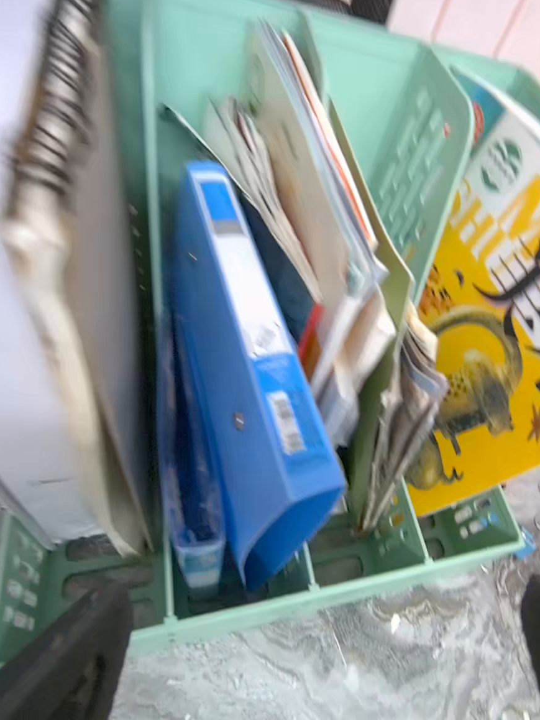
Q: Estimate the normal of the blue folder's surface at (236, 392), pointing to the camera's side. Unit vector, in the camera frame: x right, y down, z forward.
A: x=-0.90, y=0.06, z=-0.43
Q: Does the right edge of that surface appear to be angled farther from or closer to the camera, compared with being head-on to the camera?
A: Closer.
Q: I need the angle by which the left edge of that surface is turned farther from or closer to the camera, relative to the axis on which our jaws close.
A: Farther by 56°.
